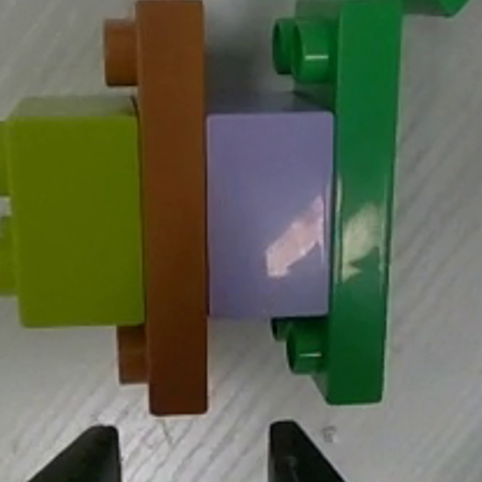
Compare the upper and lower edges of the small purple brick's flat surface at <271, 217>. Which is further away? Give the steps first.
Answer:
Normal (right, down, forward): x=0.12, y=0.25, z=-0.96
Result: Lower.
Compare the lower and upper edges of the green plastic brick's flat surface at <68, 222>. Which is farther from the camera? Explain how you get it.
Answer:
Normal (right, down, forward): x=0.09, y=0.23, z=-0.97
Result: Lower.
